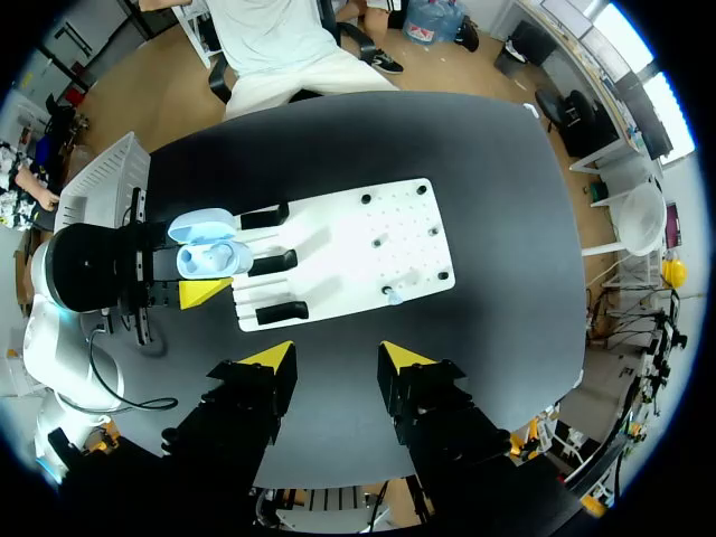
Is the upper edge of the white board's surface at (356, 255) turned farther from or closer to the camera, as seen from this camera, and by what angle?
6 degrees farther
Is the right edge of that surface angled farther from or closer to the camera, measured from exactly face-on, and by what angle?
4 degrees farther
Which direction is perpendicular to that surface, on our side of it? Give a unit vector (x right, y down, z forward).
x=0.08, y=-0.05, z=-1.00
